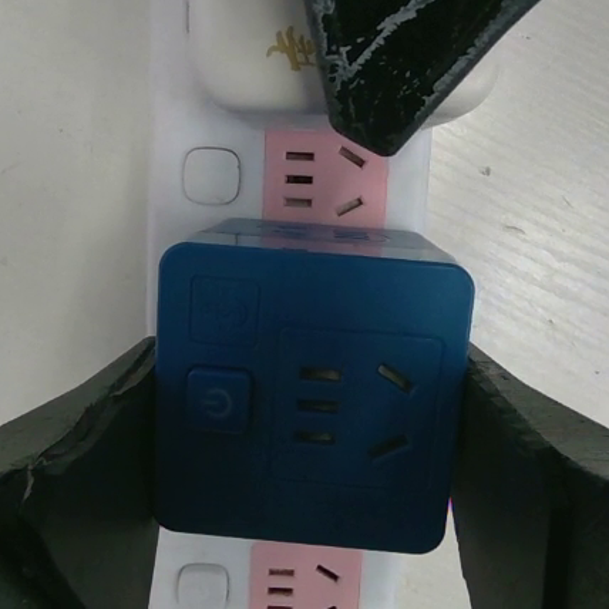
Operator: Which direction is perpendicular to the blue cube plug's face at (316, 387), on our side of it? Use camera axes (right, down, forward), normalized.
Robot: (-0.05, 0.19, -0.98)
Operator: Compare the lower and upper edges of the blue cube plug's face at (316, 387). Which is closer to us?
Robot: The upper edge
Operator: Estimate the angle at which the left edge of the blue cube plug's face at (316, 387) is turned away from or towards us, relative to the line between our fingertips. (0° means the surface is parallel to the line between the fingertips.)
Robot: Away from us by 2 degrees
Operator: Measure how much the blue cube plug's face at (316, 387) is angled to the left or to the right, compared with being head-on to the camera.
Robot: To the left by 2 degrees
